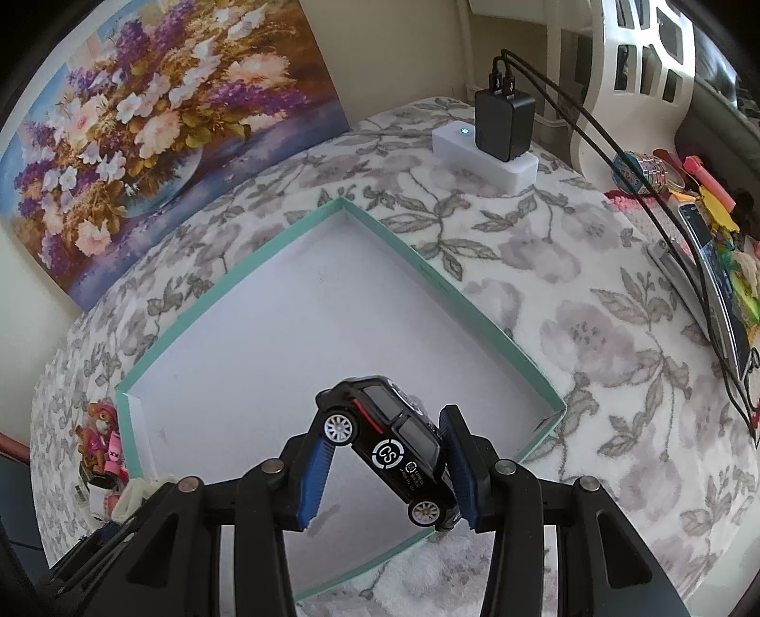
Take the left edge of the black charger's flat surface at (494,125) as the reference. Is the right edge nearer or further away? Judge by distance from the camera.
Nearer.

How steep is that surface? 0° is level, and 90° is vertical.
88 deg.

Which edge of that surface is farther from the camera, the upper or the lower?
Lower.

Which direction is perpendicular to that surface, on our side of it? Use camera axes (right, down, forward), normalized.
(-0.73, 0.66, -0.16)

